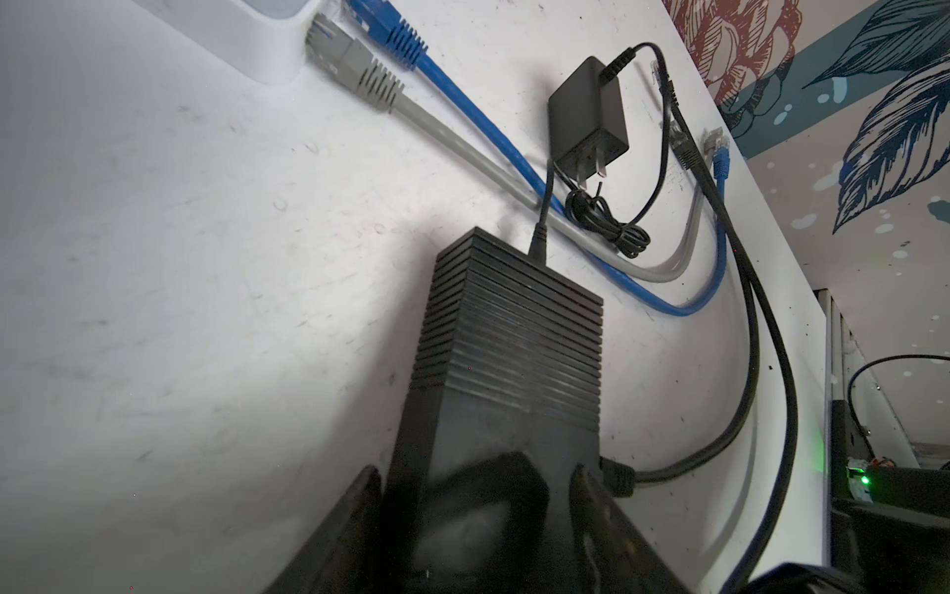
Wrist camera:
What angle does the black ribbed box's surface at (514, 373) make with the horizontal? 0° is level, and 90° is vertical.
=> 3°
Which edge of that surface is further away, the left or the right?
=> Right
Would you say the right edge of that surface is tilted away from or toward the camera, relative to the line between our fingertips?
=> Away
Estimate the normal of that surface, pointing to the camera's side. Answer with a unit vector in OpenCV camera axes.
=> x=0.51, y=-0.24, z=-0.82
